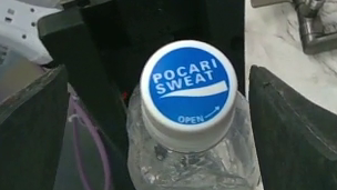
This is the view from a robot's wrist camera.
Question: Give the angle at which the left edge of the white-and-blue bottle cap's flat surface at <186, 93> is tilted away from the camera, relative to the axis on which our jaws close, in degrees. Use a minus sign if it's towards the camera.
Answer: -1

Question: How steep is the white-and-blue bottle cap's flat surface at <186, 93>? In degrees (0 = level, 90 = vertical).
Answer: 36 deg

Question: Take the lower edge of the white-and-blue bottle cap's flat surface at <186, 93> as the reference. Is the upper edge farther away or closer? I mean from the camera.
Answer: farther away

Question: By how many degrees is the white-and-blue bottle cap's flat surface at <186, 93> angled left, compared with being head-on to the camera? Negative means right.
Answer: -2

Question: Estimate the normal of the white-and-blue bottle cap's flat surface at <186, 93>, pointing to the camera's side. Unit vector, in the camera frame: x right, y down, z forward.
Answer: [-0.01, -0.25, -0.97]

